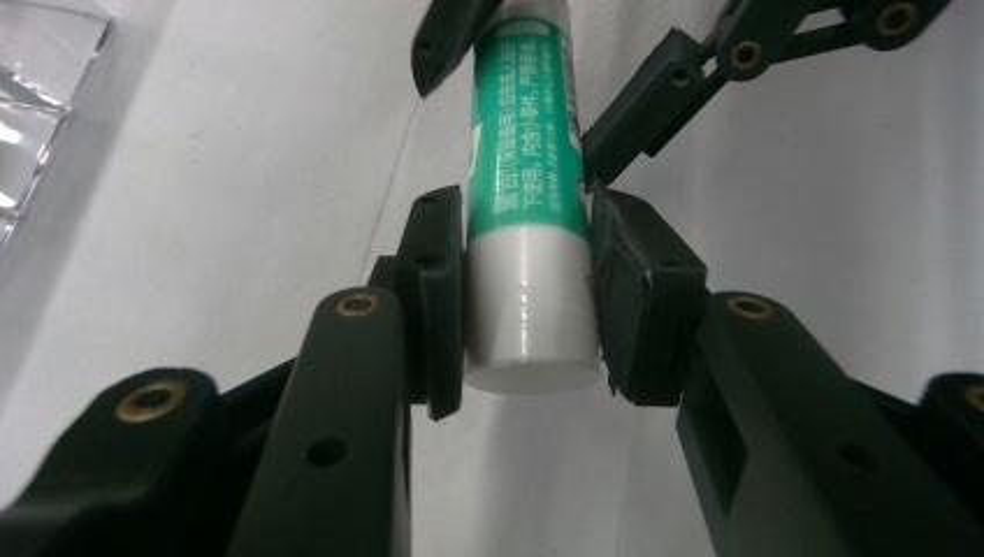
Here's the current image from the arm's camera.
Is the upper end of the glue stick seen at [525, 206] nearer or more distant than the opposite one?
more distant

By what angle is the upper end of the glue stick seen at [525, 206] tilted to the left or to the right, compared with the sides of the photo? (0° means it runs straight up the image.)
2 degrees to the left

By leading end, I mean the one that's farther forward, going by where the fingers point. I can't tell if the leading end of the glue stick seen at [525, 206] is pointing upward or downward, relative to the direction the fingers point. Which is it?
upward

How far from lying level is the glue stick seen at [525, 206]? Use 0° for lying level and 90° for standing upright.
5 degrees

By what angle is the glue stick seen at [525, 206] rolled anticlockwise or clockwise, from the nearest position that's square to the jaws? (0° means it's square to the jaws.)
1 degree anticlockwise

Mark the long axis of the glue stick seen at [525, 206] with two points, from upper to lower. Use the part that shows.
[517, 0] and [532, 393]

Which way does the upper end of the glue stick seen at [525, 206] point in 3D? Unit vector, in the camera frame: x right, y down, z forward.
[-0.01, -0.94, 0.35]

